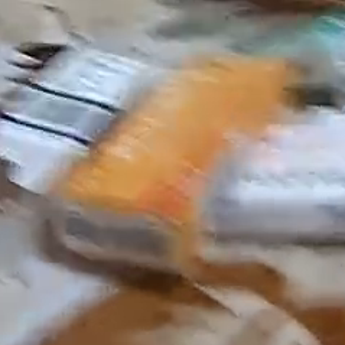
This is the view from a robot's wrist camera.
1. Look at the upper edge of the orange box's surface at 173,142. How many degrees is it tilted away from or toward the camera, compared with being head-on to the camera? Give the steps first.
Normal (right, down, forward): [-0.10, -0.84, -0.54]
Result: 59 degrees away
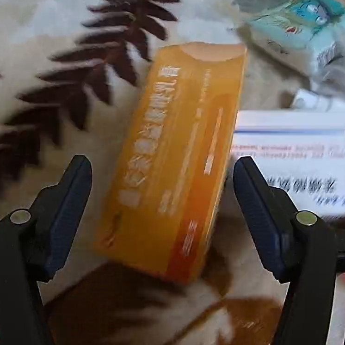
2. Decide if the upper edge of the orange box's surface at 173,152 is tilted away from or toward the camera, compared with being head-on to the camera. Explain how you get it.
Normal (right, down, forward): [-0.18, -0.25, -0.95]
Result: away
